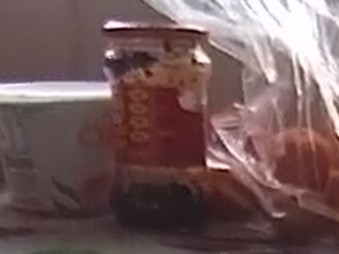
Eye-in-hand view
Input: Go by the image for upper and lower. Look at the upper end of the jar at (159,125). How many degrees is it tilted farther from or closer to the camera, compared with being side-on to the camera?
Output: 7 deg closer
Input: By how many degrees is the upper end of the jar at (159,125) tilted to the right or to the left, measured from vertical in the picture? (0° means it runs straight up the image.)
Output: 2 deg left
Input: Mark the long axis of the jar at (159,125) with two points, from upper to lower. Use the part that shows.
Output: (155,23) and (161,228)
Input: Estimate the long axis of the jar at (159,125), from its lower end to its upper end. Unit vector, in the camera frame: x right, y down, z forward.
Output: x=0.01, y=-0.99, z=-0.12
